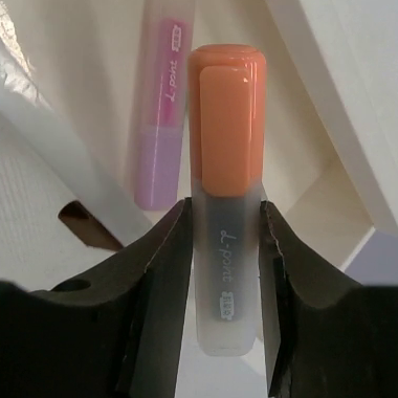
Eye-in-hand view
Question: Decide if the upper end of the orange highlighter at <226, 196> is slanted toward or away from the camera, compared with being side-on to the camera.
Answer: Toward

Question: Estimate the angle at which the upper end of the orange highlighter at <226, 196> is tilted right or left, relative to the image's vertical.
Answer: 0 deg

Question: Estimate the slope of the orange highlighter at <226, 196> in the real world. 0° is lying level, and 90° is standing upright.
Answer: 9 deg

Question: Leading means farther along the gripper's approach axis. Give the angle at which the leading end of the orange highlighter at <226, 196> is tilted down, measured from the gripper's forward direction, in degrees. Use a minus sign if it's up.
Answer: -62

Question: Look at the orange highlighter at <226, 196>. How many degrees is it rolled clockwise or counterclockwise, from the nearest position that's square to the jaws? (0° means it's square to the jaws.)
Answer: Clockwise by 1 deg

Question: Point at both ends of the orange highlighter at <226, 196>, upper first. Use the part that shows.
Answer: <226, 45> and <226, 355>

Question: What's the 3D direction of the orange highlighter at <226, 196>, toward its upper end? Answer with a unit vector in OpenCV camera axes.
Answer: [-0.03, -0.88, -0.47]

